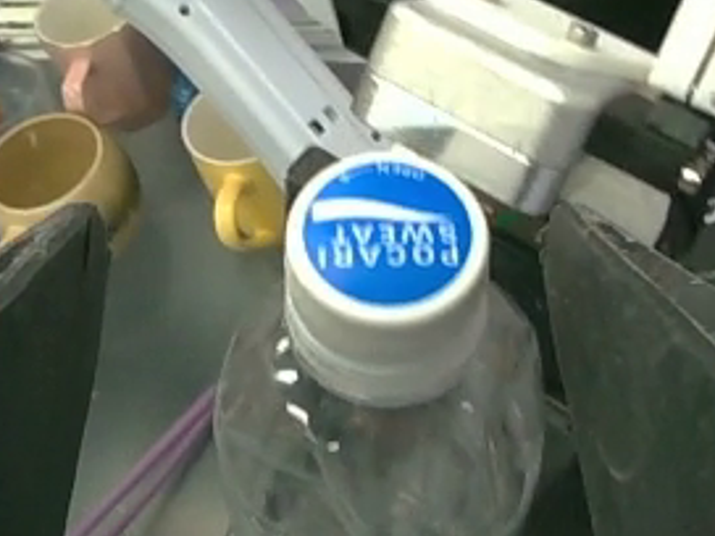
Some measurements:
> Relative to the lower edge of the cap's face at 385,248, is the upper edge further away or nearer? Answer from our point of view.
Further away.
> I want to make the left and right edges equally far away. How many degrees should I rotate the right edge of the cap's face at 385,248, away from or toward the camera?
Turn it toward the camera by 3°.
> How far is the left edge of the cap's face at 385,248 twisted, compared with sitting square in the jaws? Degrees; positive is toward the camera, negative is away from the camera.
0
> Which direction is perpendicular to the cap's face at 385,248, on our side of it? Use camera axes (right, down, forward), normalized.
x=0.02, y=-0.49, z=-0.87
